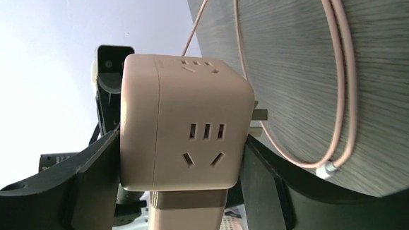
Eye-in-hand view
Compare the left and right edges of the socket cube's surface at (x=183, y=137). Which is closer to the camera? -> Left
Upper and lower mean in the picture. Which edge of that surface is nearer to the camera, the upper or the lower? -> Upper
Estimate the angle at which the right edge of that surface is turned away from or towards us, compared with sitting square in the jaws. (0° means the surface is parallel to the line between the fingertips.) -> Away by 9 degrees
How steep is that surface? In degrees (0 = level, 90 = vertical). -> 88 degrees
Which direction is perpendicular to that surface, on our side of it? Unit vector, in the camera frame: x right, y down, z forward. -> (0.21, 0.39, -0.90)
